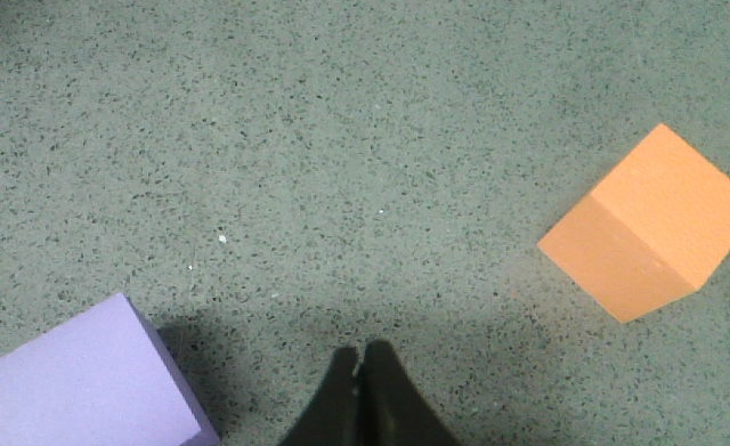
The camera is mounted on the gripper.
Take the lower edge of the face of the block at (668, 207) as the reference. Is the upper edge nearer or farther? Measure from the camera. Farther.
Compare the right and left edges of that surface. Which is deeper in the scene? Right.
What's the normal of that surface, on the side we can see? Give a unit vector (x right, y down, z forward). (0.12, -0.40, -0.91)
